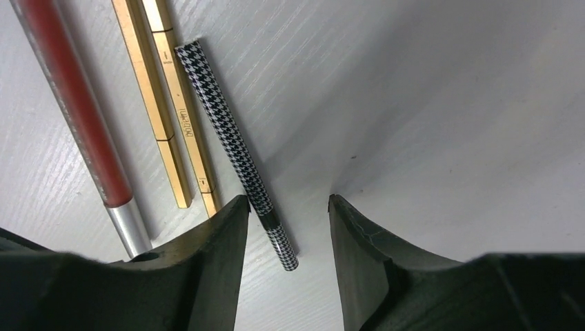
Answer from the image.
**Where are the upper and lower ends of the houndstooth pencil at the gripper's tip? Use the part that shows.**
(186, 44) and (293, 269)

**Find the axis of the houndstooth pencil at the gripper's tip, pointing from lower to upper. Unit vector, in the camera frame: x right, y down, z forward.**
(-0.30, -0.80, -0.52)

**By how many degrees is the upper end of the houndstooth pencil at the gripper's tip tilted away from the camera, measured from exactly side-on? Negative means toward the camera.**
-31

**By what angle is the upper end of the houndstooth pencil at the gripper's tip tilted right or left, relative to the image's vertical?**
25 deg left

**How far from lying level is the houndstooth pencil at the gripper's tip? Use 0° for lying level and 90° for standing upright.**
0 deg

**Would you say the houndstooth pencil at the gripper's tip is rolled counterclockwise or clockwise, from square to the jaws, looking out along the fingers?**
Counterclockwise

